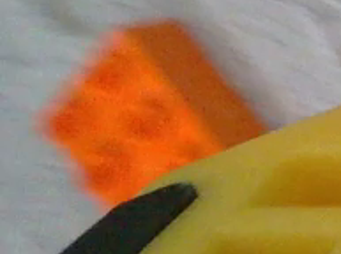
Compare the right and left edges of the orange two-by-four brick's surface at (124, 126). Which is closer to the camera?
The right edge
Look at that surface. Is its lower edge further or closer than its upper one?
Further
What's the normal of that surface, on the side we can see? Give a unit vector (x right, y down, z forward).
(-0.66, 0.18, -0.73)
